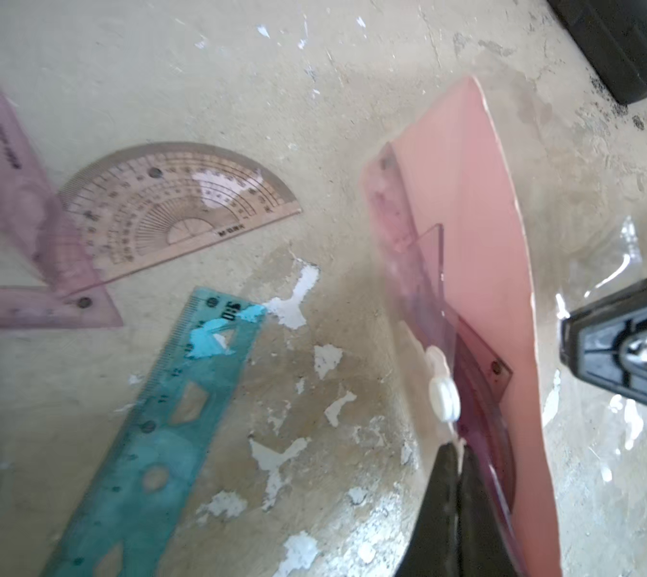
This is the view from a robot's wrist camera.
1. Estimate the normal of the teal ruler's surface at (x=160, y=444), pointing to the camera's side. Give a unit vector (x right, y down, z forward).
x=0.06, y=-0.31, z=-0.95
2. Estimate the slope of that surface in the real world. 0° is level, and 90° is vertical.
1 degree
